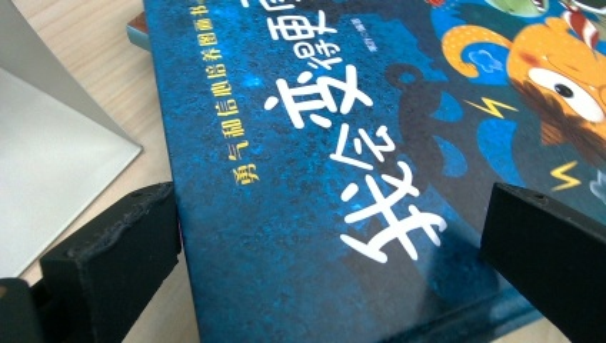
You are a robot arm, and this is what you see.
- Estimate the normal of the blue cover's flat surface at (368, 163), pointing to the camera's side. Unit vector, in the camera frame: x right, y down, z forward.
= x=0.12, y=-0.47, z=-0.87
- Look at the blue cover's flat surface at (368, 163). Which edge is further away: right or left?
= the right edge
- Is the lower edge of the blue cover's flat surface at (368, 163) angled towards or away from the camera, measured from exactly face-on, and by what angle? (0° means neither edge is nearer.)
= towards the camera by 31°
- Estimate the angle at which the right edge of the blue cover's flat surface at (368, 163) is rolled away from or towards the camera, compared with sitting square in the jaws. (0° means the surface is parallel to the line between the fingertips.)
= away from the camera by 7°
